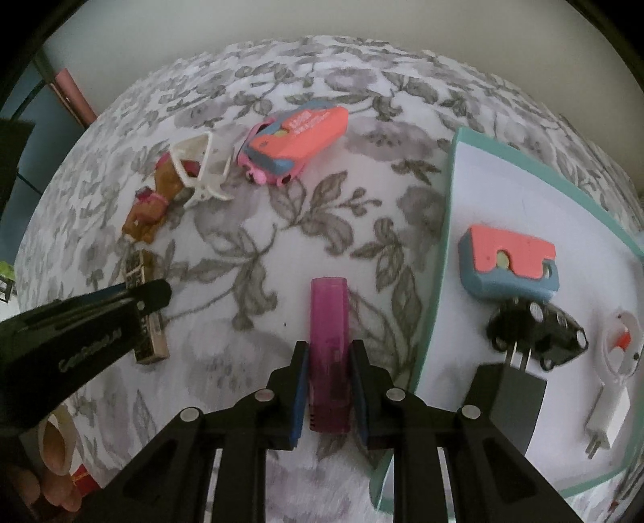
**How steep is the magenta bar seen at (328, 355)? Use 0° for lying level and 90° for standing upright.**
0 degrees.

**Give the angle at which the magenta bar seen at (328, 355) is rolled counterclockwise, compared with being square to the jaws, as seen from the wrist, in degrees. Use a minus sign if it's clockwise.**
0

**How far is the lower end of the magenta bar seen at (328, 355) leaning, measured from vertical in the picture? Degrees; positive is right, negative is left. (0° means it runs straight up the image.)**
0

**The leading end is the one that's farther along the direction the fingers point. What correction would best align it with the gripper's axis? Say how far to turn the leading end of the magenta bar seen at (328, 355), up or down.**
Turn it 58 degrees down.

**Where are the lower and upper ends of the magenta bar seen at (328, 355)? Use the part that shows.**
(328, 433) and (329, 277)

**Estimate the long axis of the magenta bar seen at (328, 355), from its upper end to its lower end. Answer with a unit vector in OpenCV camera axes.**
(-0.01, 0.93, -0.38)

